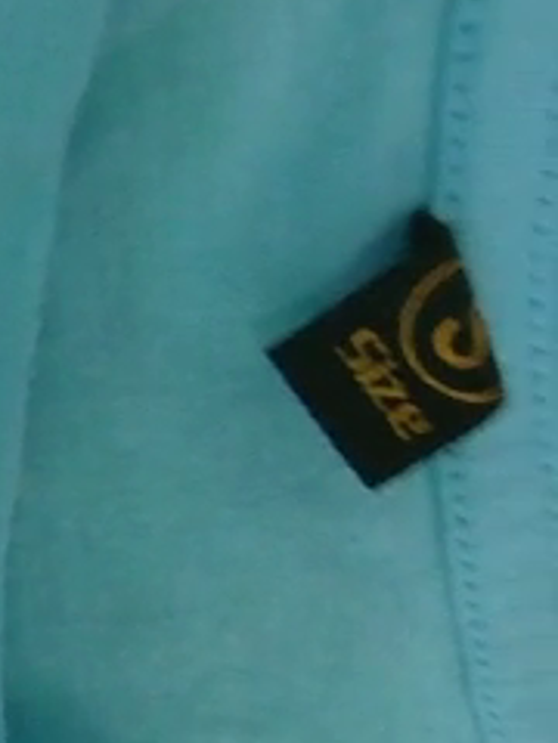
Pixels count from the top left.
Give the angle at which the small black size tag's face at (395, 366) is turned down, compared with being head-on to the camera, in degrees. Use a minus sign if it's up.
15

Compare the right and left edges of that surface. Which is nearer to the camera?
Left

